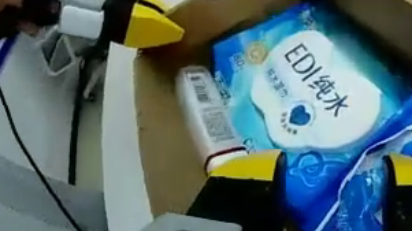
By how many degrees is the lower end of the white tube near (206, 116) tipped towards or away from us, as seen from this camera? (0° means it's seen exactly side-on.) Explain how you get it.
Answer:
Ends: lower (228, 165); upper (188, 66)
Axis, upper to lower (right, down, forward): [0.30, 0.77, -0.57]
Result: Towards us by 36°.
